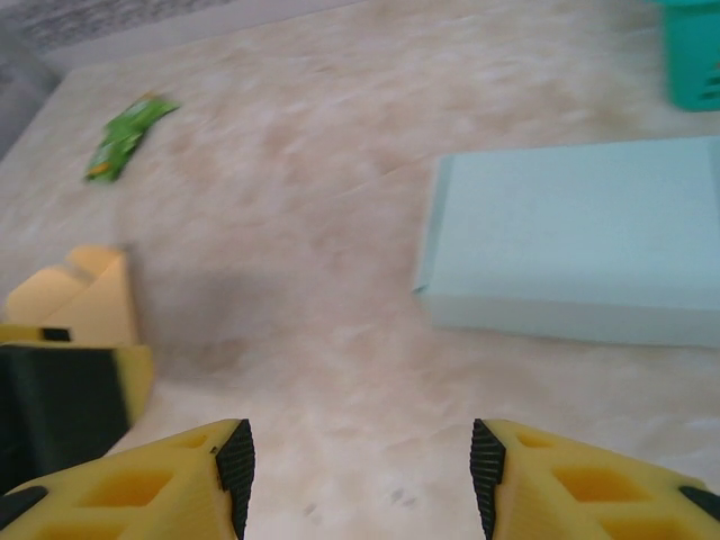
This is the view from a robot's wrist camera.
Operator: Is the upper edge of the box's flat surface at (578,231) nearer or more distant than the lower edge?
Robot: More distant
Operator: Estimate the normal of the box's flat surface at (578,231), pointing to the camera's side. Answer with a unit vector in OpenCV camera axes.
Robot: (-0.35, -0.48, -0.80)
